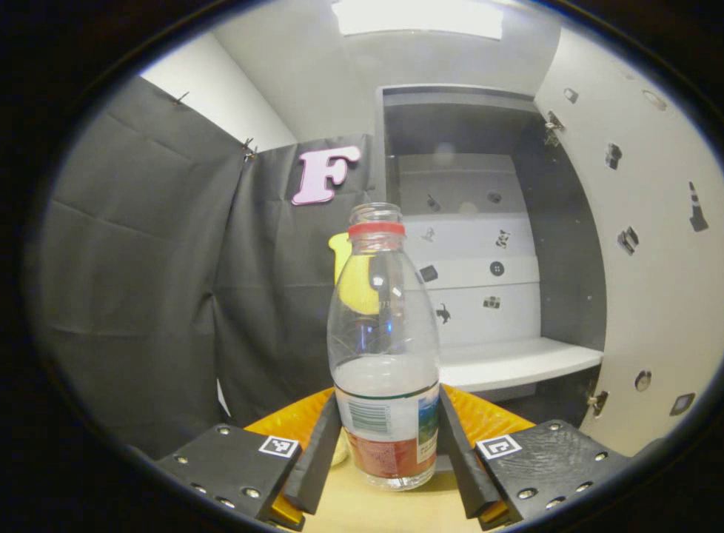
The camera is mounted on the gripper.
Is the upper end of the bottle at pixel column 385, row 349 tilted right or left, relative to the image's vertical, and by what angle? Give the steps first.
Ends: upper column 375, row 202; lower column 399, row 490
Result: 5 deg left
